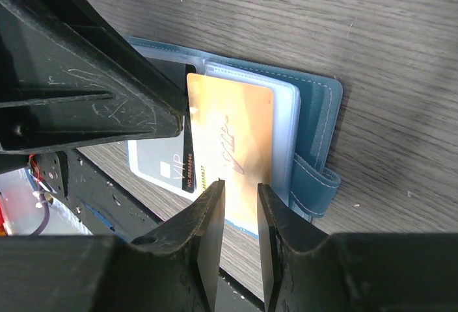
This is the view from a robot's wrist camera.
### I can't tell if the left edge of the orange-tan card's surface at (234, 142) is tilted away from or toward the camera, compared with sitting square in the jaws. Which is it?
Away

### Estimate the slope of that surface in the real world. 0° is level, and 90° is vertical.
3 degrees

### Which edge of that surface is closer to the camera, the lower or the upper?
Upper

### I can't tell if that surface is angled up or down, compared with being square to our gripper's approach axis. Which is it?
Up

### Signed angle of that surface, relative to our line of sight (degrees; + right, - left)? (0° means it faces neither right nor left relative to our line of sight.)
-41

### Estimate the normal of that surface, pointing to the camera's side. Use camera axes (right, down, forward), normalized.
(-0.63, 0.35, -0.69)

